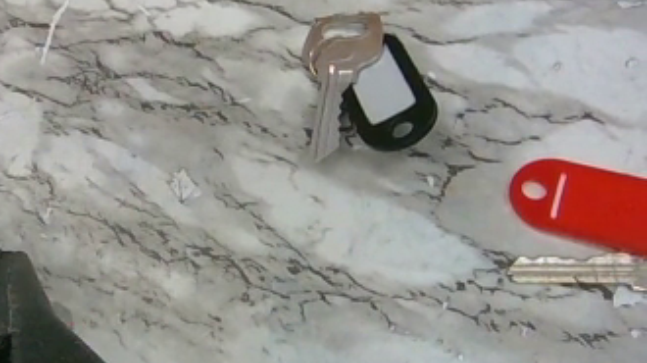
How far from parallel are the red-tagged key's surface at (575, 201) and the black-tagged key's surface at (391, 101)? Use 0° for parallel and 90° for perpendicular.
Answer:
25°
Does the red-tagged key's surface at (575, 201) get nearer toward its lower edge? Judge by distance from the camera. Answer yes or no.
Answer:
Yes
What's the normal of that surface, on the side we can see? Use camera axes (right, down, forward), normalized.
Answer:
(-0.06, -0.40, -0.91)
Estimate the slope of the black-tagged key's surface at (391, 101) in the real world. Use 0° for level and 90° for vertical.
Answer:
31°
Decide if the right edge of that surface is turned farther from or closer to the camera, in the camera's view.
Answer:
Closer to the camera
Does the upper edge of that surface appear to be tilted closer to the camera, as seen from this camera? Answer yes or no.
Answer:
No
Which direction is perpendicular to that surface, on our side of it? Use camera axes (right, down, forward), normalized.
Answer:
(-0.42, -0.54, -0.73)
